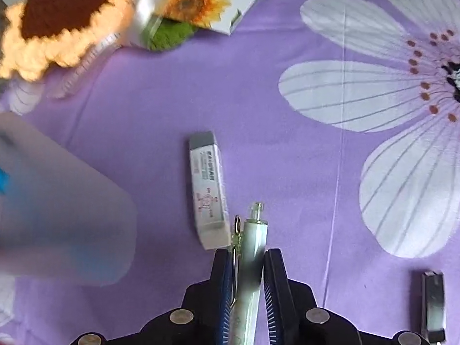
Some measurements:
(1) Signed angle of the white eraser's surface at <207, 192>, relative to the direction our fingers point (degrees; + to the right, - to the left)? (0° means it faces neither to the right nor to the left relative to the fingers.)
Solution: -14
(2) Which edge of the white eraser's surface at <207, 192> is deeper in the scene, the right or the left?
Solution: The left edge.
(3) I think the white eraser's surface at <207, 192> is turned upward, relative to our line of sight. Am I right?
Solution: Yes.
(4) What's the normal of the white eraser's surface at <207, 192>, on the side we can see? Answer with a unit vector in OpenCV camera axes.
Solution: [-0.25, -0.33, -0.91]
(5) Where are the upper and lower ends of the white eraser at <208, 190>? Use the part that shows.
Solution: <201, 132> and <215, 249>
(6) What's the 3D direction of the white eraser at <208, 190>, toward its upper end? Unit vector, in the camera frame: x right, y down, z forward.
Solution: [-0.14, -0.92, 0.37]
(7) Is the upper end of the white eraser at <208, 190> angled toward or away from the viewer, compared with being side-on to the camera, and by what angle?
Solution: Away from the viewer by 20 degrees.
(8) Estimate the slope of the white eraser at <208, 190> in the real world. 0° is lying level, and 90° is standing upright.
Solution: 2 degrees.
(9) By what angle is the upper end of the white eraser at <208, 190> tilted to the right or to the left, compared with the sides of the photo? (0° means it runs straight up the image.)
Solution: To the left by 7 degrees.
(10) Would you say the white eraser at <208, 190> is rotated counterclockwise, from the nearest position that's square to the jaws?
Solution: Yes.
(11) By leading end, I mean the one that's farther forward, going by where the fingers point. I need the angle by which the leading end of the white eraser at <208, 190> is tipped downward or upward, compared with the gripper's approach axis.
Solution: Upward by 55 degrees.
